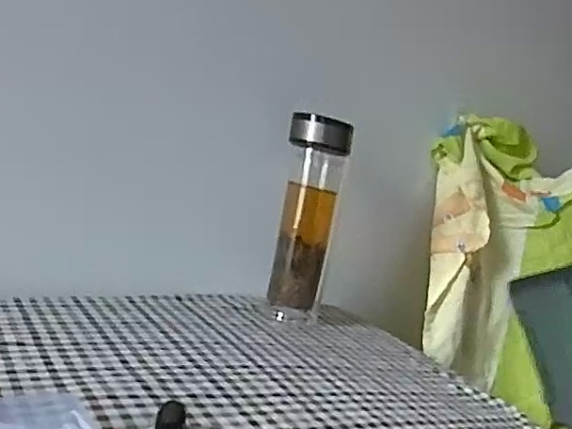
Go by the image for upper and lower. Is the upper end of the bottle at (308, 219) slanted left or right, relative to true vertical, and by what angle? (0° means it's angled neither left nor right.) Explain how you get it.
Ends: upper (328, 117); lower (283, 321)
Axis, lower to upper (right, down, forward): (0.23, -0.97, -0.05)
Up: (0.21, -0.98, -0.08)
Result: right by 1 degree
